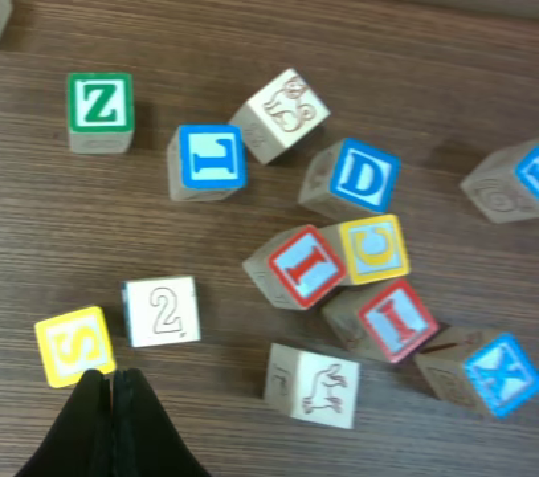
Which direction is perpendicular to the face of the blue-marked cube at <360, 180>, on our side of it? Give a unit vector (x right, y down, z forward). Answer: [0.39, -0.12, -0.91]
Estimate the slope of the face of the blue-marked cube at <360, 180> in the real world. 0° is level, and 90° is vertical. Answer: 0 degrees.
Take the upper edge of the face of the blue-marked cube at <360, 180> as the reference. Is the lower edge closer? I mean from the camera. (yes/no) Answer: Yes.
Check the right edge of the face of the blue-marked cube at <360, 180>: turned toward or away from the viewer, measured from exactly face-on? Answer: Away from the viewer.
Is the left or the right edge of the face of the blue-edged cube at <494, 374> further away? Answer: The right edge.
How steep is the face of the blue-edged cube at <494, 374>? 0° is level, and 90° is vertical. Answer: 2 degrees.
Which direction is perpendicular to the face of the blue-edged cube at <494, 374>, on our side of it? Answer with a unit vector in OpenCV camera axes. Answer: [0.38, -0.09, -0.92]
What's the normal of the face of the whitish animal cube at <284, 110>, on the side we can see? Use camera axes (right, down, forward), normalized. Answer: [0.38, -0.11, -0.92]
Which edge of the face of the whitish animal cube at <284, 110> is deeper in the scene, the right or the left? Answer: The right edge.
